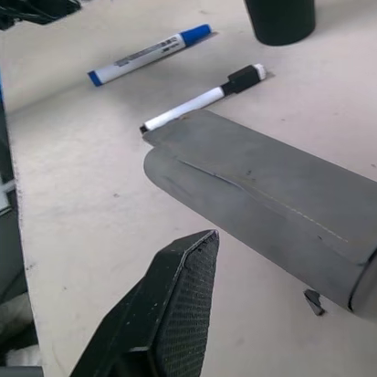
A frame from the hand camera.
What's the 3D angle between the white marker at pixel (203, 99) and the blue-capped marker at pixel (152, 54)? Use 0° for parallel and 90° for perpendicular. 3 deg
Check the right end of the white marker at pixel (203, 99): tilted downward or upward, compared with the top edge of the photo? Up
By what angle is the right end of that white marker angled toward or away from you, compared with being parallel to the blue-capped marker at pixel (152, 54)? 3 deg away
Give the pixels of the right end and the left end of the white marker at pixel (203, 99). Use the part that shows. (265, 70) and (140, 130)
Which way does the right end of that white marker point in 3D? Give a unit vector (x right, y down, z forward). [0.87, -0.48, 0.02]
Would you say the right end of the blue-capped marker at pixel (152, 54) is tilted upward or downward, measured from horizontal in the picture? Up
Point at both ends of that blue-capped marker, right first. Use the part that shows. (210, 28) and (91, 80)
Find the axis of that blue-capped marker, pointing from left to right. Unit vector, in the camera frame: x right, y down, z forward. [0.88, -0.47, -0.03]
